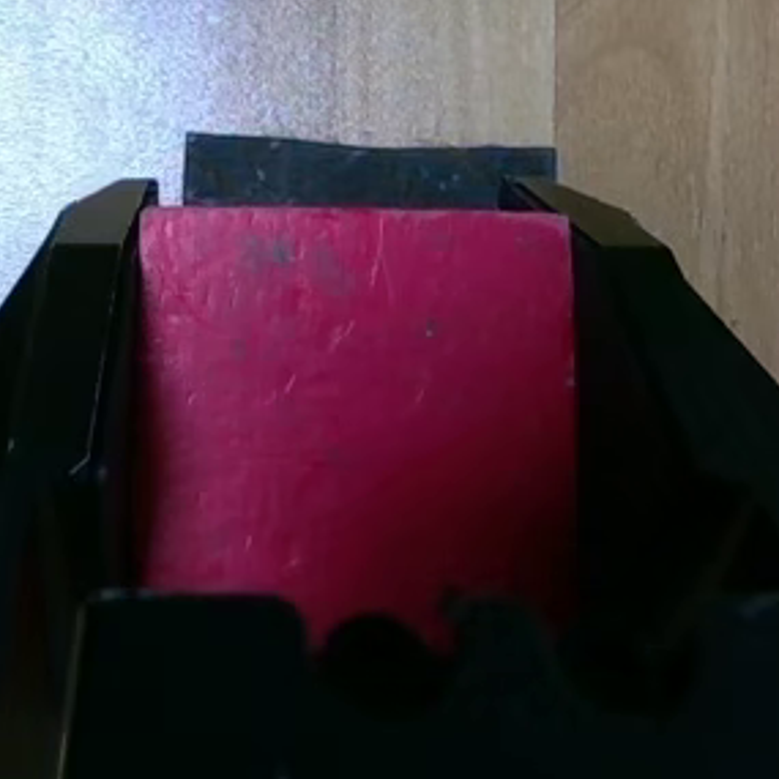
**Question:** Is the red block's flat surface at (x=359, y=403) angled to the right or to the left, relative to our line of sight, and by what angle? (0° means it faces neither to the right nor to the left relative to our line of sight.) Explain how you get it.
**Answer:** Normal (right, down, forward): x=0.16, y=0.00, z=-0.99
Result: 8° right.

